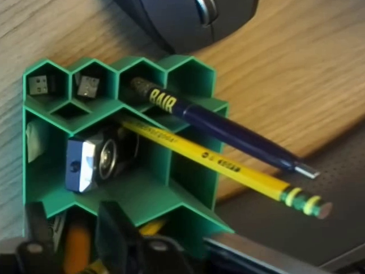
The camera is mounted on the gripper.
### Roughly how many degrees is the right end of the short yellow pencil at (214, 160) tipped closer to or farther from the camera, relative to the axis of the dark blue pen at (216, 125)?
closer by 3 deg

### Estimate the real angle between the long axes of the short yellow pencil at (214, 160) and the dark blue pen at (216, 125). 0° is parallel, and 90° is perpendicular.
6 deg

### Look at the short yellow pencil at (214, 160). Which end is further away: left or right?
left

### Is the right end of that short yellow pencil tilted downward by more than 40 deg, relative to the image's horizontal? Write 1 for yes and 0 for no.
0

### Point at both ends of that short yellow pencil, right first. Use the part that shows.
(329, 213) and (119, 117)

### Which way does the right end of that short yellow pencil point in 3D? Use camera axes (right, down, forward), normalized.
(0.67, 0.33, -0.66)

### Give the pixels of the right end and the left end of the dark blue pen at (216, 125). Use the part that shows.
(316, 176) and (130, 81)

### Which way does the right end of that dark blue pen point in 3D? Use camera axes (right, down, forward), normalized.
(0.65, 0.42, -0.63)

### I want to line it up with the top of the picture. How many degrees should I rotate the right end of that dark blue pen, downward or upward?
turn it up by 27 deg

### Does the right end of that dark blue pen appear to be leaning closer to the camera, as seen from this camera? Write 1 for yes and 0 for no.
1

